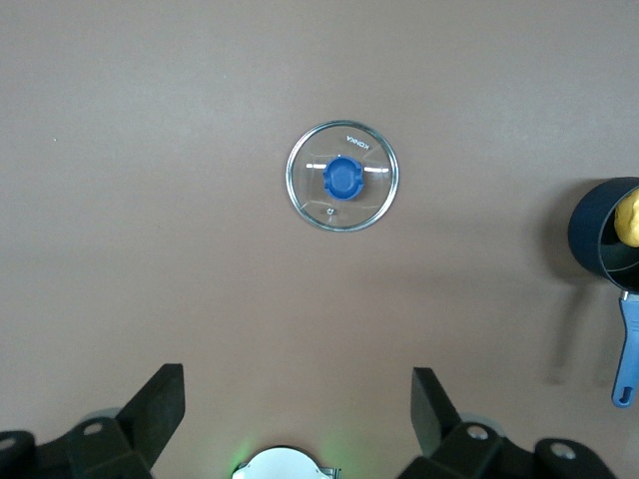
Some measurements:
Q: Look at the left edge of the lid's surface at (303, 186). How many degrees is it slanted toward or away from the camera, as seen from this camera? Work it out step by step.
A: Normal (right, down, forward): x=-0.03, y=0.20, z=-0.98
Result: away by 4°
